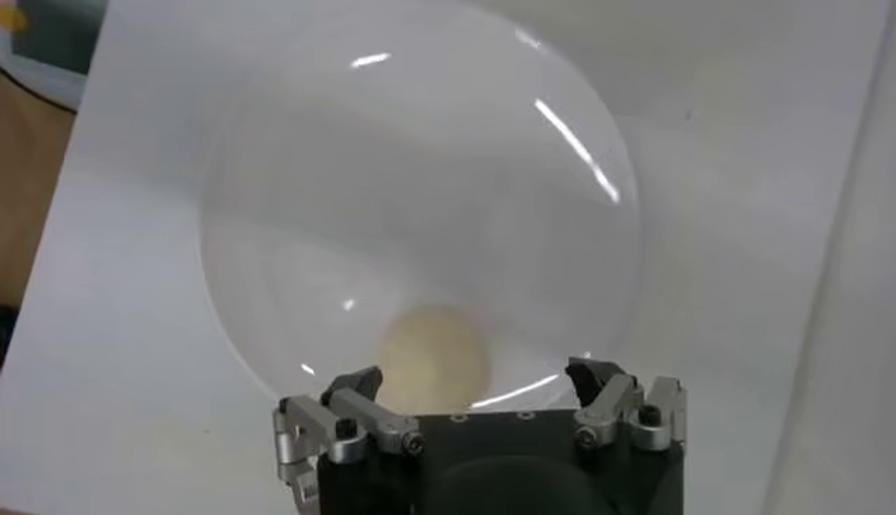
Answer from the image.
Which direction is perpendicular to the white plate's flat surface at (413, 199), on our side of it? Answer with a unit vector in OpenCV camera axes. x=0.12, y=0.02, z=-0.99
